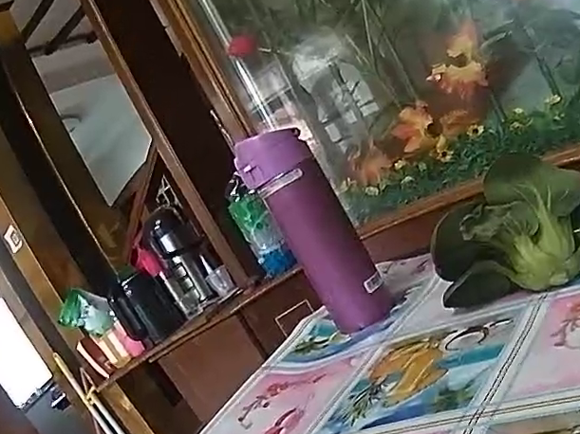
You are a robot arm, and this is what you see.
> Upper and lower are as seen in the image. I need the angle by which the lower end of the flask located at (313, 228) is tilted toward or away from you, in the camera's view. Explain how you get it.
Ends: lower (370, 328); upper (258, 129)
Axis, upper to lower (right, down, forward): [0.50, 0.86, 0.02]
Result: 4 degrees away
